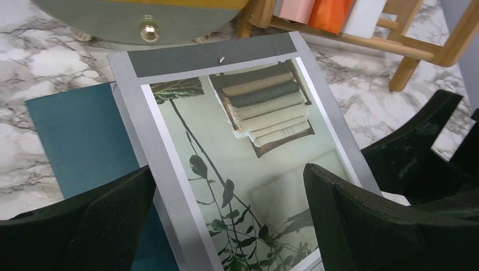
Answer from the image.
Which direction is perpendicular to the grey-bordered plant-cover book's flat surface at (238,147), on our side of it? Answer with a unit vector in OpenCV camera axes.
(0.40, -0.29, -0.87)

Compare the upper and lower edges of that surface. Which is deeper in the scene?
the upper edge

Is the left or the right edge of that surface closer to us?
the left edge

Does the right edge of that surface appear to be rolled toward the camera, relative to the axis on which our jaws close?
no

